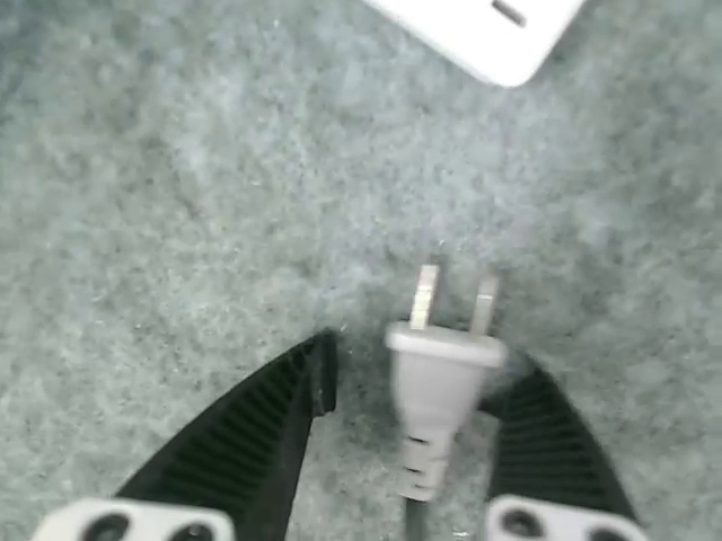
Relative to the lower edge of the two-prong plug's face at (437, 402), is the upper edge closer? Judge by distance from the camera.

yes

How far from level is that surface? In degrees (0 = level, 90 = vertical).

3°

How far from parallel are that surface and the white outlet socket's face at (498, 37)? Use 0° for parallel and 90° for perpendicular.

6°

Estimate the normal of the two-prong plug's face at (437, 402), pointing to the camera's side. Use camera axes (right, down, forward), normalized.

(-0.01, 0.38, -0.92)

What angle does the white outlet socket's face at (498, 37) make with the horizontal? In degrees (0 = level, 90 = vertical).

7°

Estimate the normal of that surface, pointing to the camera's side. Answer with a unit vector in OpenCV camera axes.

(0.00, 0.47, -0.88)

